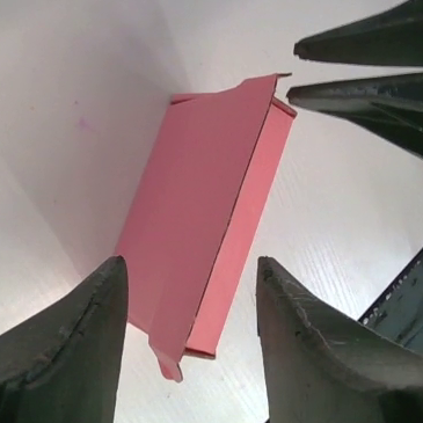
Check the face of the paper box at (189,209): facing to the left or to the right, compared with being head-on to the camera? Left
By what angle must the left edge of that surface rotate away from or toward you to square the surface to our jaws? Turn it 53° toward me
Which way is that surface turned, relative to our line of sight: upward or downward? Up
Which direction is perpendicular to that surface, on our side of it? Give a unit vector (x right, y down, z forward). [-0.79, -0.33, -0.52]
